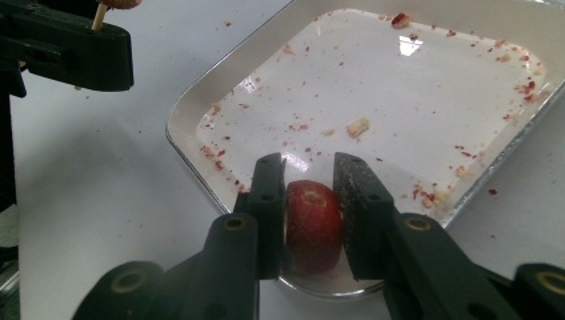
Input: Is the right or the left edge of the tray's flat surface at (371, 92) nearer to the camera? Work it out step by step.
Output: Normal (right, down, forward): [-0.35, -0.53, -0.77]
Result: the right edge
